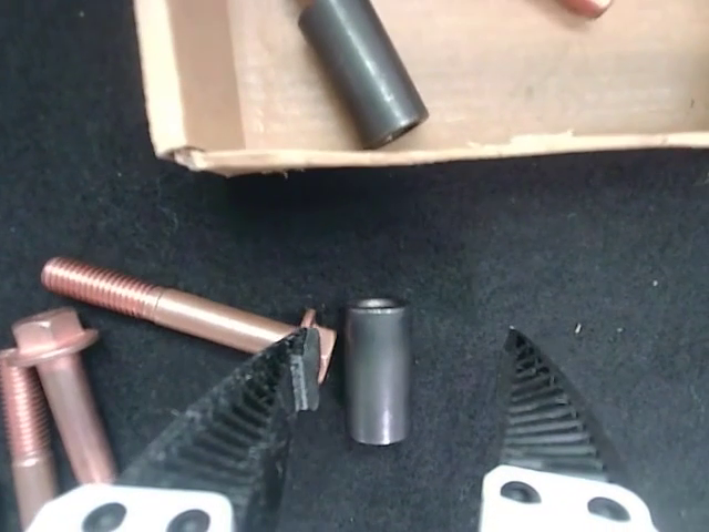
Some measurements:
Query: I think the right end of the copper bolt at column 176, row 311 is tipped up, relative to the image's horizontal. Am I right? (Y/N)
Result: N
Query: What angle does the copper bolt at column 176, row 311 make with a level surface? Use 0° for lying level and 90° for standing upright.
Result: 1°.
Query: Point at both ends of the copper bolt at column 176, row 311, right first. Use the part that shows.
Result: column 291, row 346 and column 42, row 270
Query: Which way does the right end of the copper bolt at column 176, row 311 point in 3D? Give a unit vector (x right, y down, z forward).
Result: [0.95, 0.31, 0.05]
